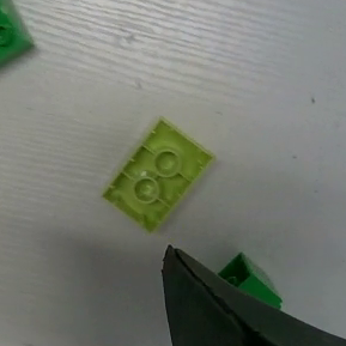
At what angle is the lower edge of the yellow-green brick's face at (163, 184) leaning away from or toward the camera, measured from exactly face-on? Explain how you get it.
Normal (right, down, forward): [-0.05, 0.10, -0.99]
Result: 7 degrees away from the camera
